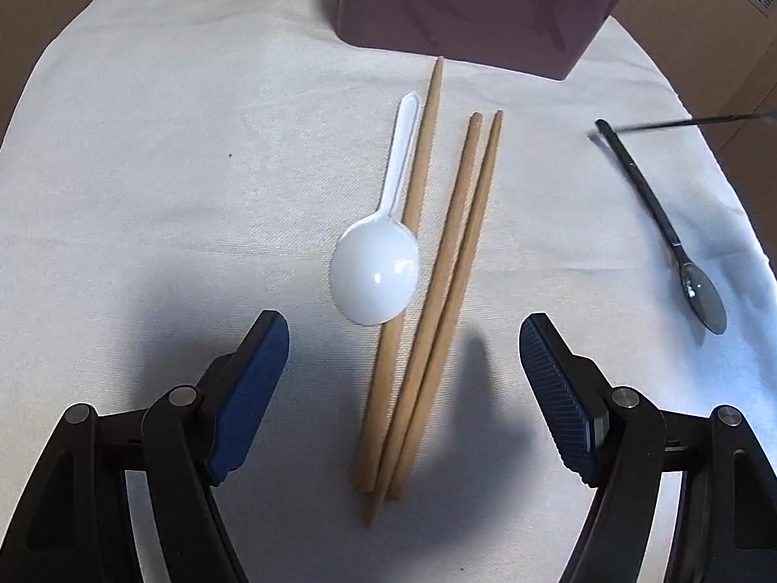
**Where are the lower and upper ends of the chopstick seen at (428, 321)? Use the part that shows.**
(369, 524) and (478, 112)

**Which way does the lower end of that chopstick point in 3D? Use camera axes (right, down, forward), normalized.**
(-0.28, 0.87, -0.41)

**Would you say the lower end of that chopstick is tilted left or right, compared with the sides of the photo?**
left

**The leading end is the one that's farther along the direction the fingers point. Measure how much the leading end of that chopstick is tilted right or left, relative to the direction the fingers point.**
19° right

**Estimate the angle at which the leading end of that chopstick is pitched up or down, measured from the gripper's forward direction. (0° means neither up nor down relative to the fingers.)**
37° up

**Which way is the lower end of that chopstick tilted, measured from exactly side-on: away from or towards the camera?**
towards

